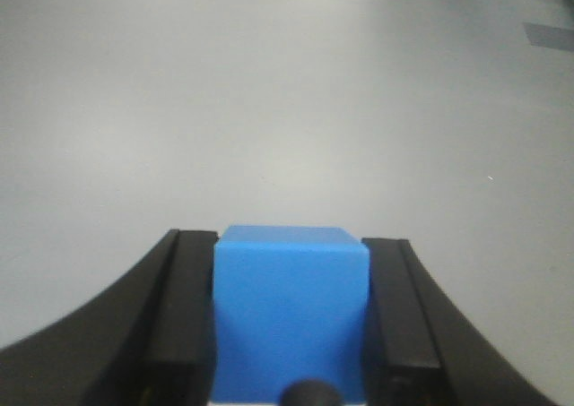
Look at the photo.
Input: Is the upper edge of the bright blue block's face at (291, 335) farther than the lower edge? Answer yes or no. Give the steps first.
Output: Normal (right, down, forward): [0.00, 0.19, -0.98]
Result: no
